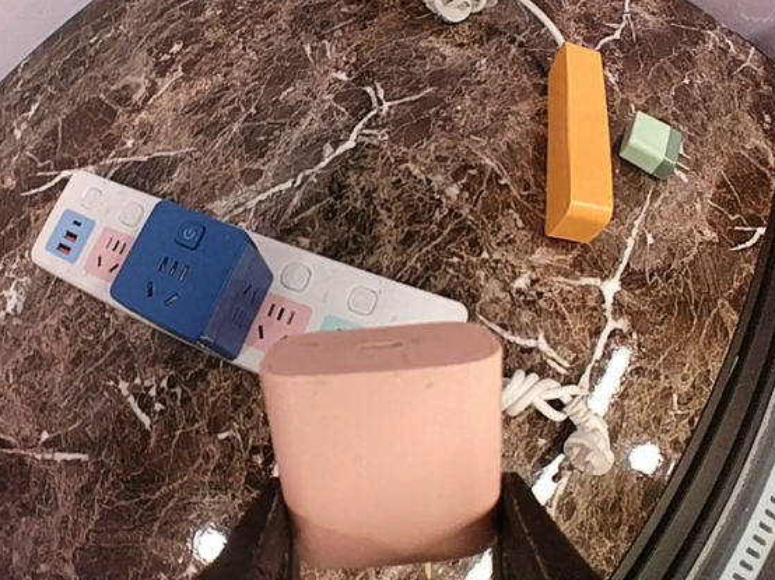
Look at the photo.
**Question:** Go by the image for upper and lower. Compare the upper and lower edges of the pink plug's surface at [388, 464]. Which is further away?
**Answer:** lower

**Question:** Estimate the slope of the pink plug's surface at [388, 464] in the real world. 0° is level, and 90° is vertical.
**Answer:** 27°

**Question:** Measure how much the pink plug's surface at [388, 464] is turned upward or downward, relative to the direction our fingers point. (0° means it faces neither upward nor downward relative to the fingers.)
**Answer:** 19° up

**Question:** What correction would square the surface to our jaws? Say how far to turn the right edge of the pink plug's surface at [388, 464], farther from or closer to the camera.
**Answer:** turn it 2° closer to the camera

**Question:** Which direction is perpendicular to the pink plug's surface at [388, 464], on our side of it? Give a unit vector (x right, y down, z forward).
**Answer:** (0.03, 0.17, -0.98)

